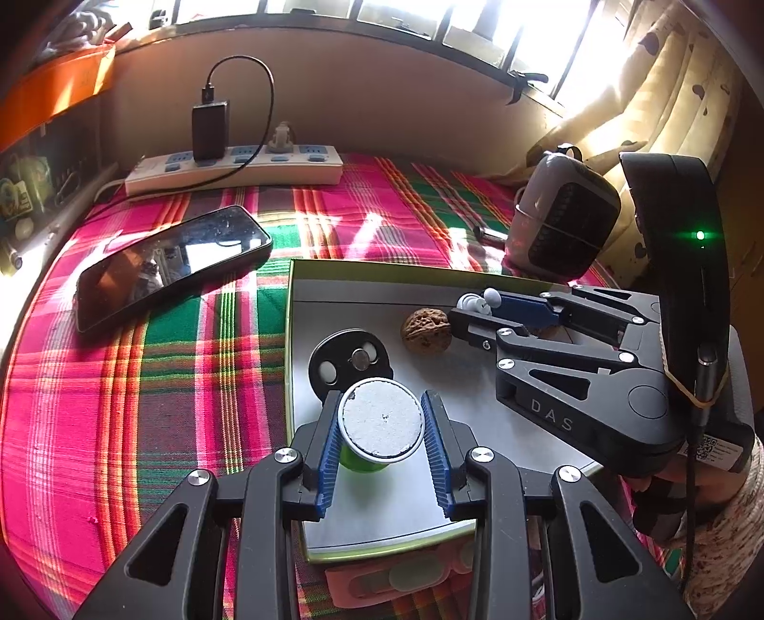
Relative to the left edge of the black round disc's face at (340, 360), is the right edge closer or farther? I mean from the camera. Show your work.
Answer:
Normal (right, down, forward): (0.36, -0.26, -0.89)
Result: farther
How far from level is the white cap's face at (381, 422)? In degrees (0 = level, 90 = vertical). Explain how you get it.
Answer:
Normal (right, down, forward): (0.26, -0.60, -0.75)
Up: (0.24, -0.66, -0.71)
Result: 4°
